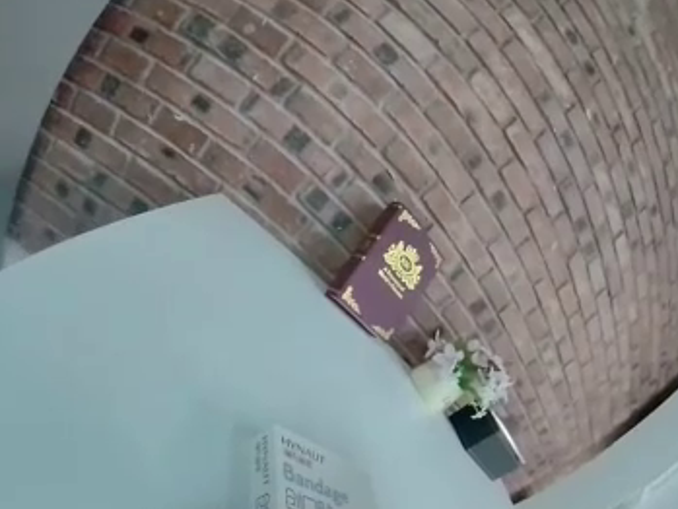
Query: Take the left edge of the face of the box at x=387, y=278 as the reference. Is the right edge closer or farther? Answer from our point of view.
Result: Farther
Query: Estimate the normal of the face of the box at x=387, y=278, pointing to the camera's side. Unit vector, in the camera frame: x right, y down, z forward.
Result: x=0.48, y=-0.03, z=-0.88
